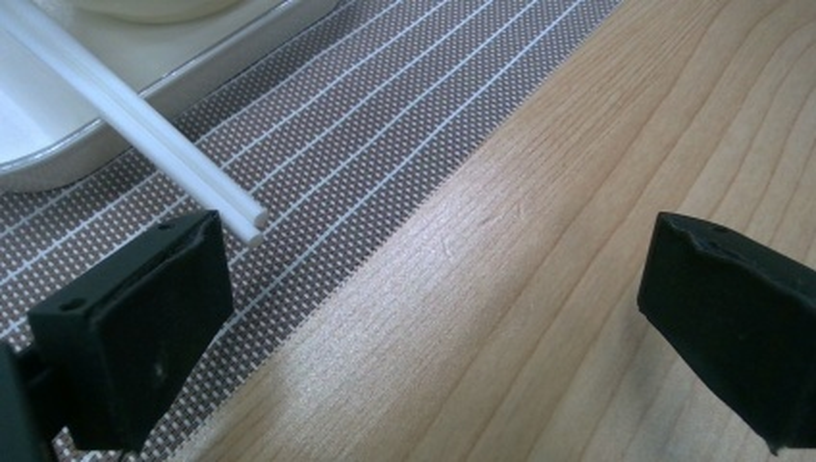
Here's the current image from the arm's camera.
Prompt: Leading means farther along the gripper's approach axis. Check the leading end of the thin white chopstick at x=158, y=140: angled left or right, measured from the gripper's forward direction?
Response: Left

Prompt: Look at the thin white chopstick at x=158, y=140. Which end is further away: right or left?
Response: Left

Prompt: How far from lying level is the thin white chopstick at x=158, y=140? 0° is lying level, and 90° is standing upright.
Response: 1 degree

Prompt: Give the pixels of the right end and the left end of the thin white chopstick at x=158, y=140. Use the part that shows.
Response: x=266, y=236 and x=0, y=1

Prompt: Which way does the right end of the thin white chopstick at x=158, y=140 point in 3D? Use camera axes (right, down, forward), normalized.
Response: [0.76, 0.59, -0.28]

